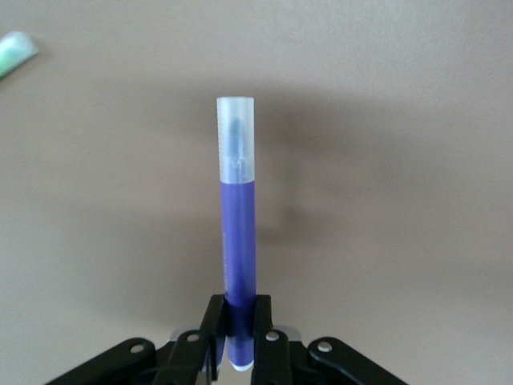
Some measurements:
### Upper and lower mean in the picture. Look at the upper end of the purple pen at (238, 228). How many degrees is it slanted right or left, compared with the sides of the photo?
1° left

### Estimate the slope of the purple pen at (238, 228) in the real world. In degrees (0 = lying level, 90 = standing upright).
15°

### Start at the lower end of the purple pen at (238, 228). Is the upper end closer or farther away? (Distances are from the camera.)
Closer

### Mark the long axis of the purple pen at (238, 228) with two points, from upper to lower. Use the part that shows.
(236, 97) and (241, 371)

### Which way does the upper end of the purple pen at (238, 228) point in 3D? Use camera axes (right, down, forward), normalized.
x=-0.01, y=-0.99, z=-0.17

